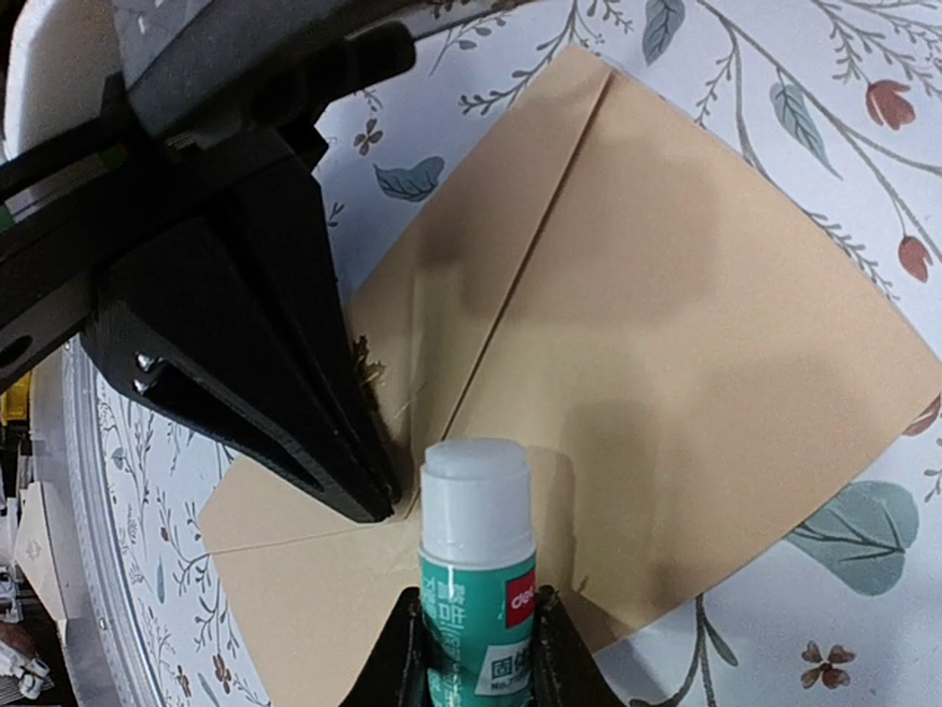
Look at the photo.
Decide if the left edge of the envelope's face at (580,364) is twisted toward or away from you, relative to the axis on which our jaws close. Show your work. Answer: Normal (right, down, forward): [-0.57, -0.11, -0.82]
Line between the fingertips: [1.00, -0.02, -0.01]
Result: Away from me
